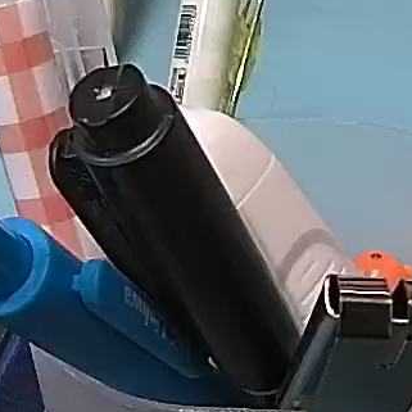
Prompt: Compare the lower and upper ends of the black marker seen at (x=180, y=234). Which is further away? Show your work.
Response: Ends: upper (x=75, y=81); lower (x=290, y=383)
Axis, lower to upper (right, down, forward): (-0.49, -0.73, -0.47)
Result: Lower.

